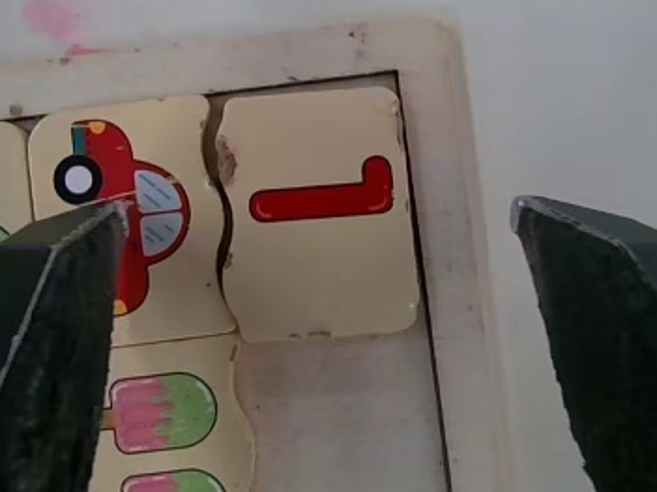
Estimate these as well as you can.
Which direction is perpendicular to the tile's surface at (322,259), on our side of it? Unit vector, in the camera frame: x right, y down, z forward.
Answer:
x=0.07, y=0.05, z=-1.00
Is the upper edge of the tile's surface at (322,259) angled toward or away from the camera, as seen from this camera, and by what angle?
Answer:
4 deg toward
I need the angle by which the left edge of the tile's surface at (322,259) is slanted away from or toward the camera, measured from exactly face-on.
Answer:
4 deg toward
